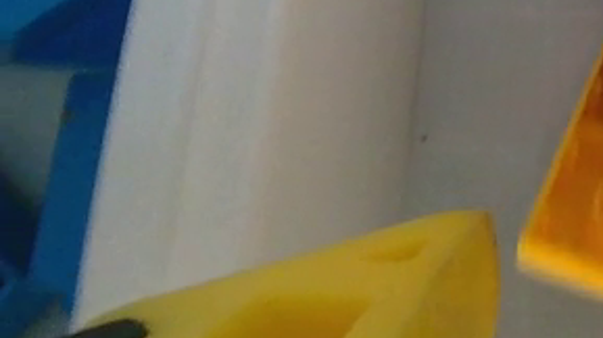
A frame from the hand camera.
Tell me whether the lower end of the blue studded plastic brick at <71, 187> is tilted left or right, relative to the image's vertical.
left
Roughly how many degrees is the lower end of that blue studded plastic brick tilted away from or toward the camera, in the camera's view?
3 deg away from the camera
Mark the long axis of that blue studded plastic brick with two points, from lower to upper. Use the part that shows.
<45, 311> and <94, 72>
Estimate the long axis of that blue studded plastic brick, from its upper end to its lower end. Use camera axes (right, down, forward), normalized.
(-0.08, 1.00, 0.04)
